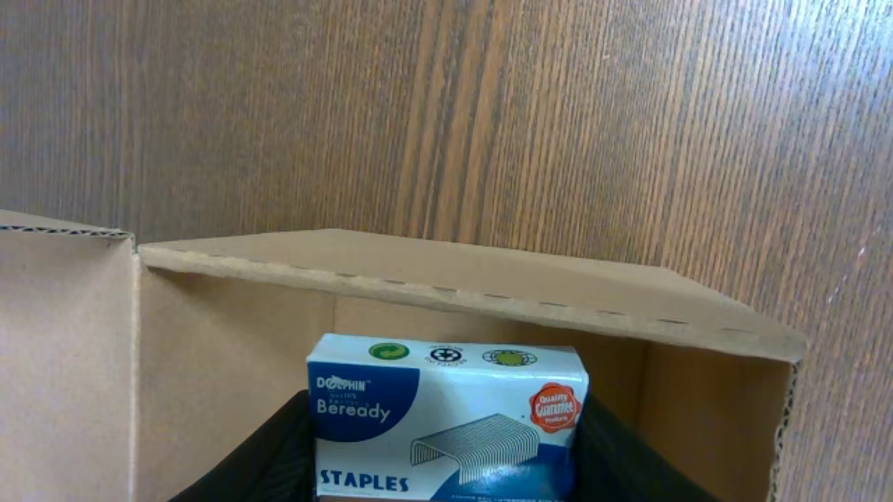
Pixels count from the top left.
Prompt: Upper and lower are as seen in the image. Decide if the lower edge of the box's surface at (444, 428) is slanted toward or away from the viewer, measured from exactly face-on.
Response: away

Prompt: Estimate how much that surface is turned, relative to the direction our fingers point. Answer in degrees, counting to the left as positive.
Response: 4

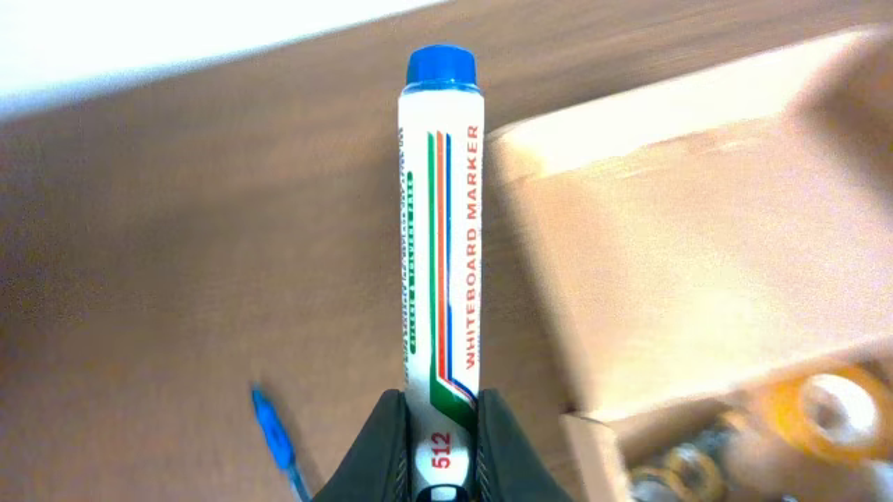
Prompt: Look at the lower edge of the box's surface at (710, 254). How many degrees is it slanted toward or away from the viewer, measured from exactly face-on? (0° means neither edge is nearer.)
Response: 30 degrees toward

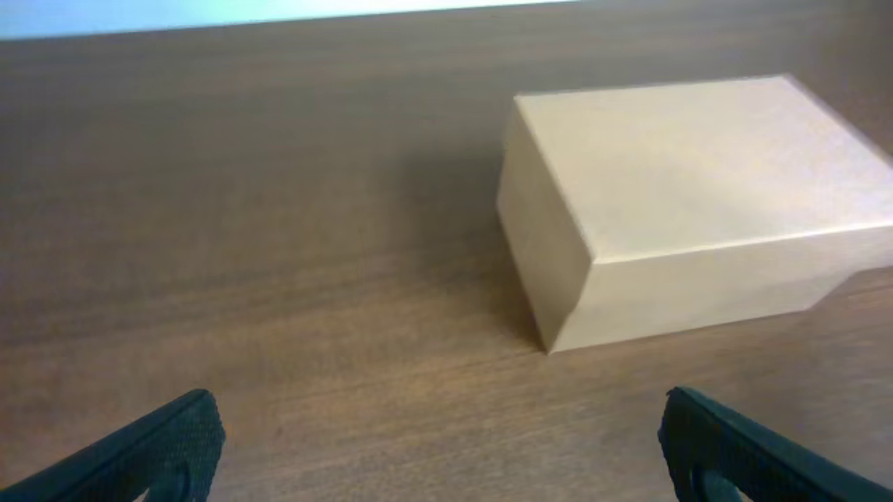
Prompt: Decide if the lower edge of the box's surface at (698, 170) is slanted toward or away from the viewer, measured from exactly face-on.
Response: toward

